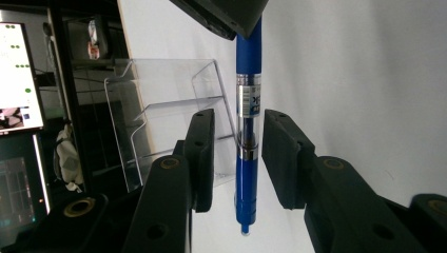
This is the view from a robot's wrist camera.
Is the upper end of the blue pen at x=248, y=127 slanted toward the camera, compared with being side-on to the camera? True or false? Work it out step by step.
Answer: Ends: upper x=250, y=19; lower x=245, y=234
Axis, lower to upper (right, down, forward): (-0.01, -0.95, -0.31)
Result: true
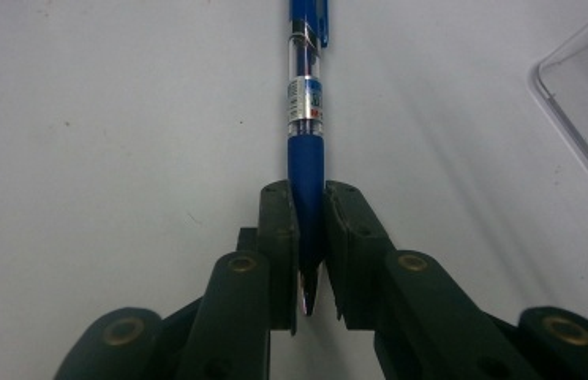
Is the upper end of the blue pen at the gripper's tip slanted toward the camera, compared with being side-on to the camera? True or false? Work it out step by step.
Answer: Ends: upper x=302, y=0; lower x=311, y=314
Axis, lower to upper (right, down, forward): (-0.02, -0.99, 0.16)
Result: false
